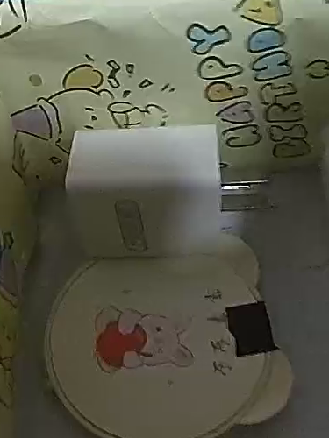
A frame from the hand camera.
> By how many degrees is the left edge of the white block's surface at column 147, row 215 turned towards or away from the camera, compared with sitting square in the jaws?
3 degrees towards
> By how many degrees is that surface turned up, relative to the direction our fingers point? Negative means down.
-23
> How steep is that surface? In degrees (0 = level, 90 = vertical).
77 degrees
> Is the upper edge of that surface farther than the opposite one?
no
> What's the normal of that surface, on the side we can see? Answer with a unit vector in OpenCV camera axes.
[0.04, 0.80, -0.59]
